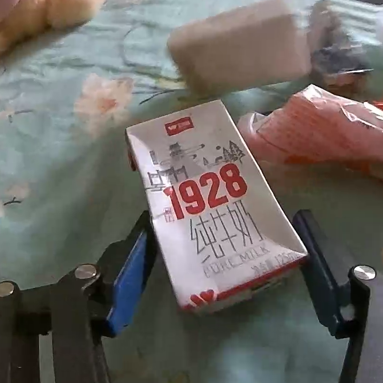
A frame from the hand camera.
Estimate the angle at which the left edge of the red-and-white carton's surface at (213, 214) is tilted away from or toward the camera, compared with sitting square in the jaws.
Away by 4 degrees.
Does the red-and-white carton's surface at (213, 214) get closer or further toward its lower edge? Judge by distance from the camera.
Closer.
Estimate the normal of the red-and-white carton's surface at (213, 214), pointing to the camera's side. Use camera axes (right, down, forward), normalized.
(-0.14, -0.53, -0.84)
